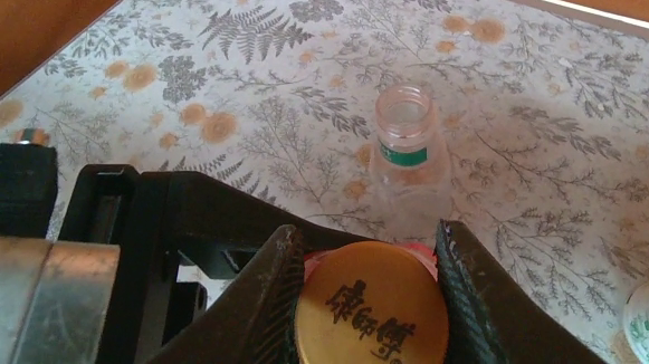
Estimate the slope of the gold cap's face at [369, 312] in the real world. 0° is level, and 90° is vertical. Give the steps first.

Normal (right, down, forward): [0.02, -0.36, -0.93]
Up: [-0.19, -0.44, -0.88]
Result: 13 degrees

